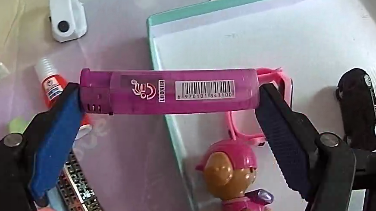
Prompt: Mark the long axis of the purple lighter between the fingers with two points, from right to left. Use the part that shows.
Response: (x=258, y=88) and (x=79, y=92)

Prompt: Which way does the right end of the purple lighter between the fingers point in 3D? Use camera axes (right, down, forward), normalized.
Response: x=0.99, y=-0.04, z=0.11

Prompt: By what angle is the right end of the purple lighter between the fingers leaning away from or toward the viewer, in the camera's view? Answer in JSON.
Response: {"direction": "away", "degrees": 3}

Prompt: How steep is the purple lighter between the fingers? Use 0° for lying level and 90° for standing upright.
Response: 1 degree.

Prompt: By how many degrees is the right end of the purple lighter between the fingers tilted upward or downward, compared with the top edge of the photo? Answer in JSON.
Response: {"direction": "up", "degrees": 1}

